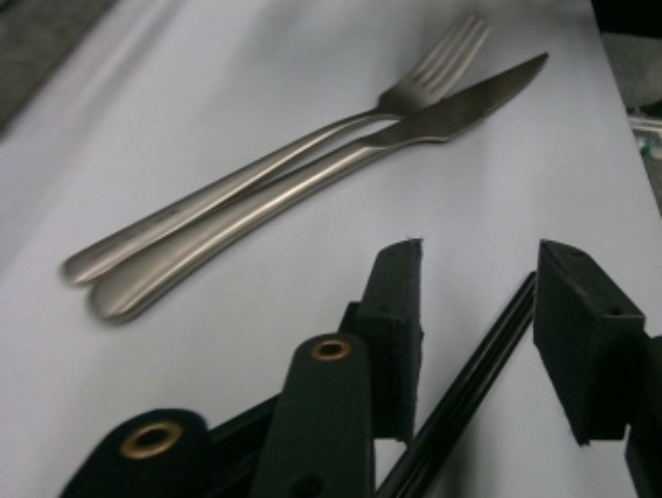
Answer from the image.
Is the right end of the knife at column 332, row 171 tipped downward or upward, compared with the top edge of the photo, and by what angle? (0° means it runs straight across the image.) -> up by 27°
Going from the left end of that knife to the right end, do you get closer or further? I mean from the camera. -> further
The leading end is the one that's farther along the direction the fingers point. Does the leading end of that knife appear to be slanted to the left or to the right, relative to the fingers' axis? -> right
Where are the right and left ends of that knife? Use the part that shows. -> column 550, row 63 and column 84, row 297
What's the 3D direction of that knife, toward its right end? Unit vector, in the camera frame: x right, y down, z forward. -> (0.83, -0.50, 0.24)
